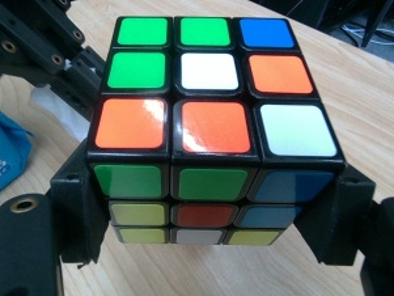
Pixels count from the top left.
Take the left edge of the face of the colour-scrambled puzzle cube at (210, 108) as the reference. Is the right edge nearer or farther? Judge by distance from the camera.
Farther
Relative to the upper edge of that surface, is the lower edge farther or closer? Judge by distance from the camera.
Closer
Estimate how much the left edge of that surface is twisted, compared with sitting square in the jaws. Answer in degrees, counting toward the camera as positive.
0
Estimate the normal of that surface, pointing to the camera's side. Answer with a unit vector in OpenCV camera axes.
(0.09, -0.57, -0.82)
